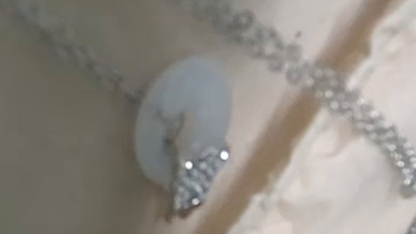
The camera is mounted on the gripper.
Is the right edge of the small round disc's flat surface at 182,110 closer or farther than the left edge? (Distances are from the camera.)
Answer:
Farther.
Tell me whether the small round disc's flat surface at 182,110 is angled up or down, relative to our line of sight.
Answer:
Down.
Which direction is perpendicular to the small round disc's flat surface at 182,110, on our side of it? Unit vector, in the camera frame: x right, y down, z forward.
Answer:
(0.57, 0.38, -0.72)
